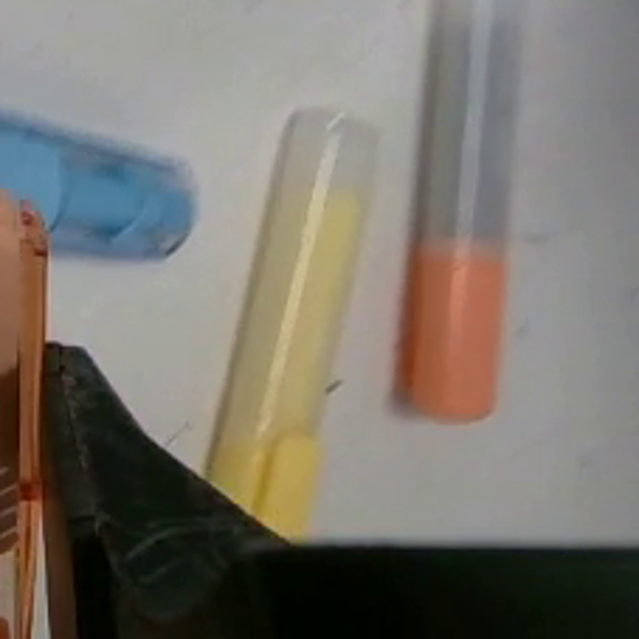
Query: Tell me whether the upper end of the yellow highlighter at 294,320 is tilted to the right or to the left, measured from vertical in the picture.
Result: to the right
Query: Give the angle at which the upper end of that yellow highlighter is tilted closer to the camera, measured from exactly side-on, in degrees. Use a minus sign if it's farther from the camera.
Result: -3
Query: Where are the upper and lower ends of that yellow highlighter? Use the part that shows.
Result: 338,112 and 249,528
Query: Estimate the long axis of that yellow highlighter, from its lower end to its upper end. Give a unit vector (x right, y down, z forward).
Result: (0.21, -0.98, 0.06)
